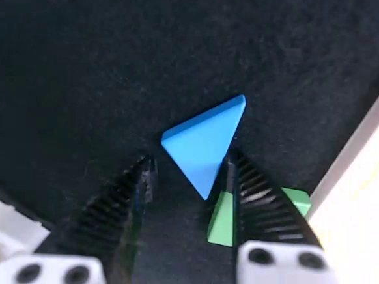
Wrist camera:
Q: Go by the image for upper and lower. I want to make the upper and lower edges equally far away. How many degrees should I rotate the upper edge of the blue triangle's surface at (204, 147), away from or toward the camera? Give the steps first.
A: Normal (right, down, forward): (0.02, 0.60, -0.80)
Result: turn it away from the camera by 38°
